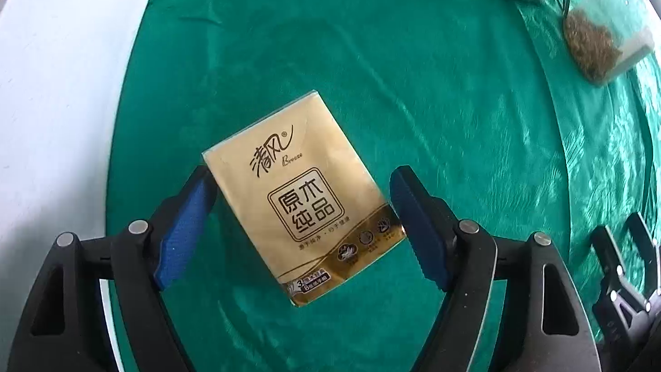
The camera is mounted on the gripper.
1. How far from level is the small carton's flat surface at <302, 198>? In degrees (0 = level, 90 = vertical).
1 degree
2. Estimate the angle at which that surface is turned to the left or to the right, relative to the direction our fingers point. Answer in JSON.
{"direction": "none", "degrees": 0}
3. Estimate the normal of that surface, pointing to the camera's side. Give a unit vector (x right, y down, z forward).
x=0.12, y=-0.06, z=-0.99
